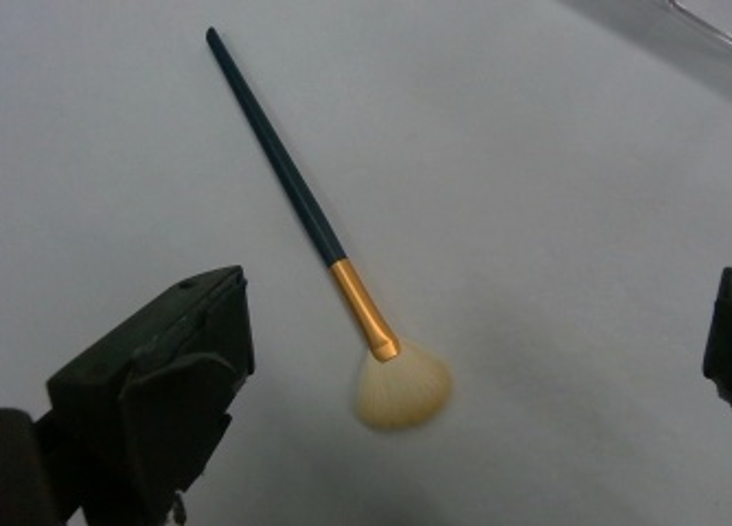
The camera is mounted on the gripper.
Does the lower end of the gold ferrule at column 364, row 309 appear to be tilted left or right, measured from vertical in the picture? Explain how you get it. Ends: lower column 391, row 358; upper column 338, row 261
Result: right
